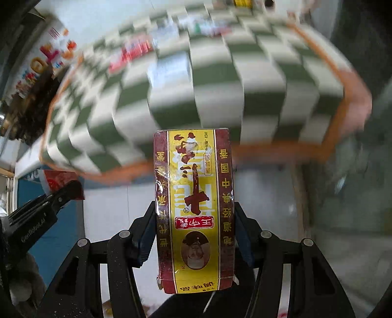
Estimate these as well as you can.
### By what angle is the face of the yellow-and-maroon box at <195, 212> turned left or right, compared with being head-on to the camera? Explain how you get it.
Normal (right, down, forward): [0.04, -0.23, -0.97]
Result: right by 2 degrees

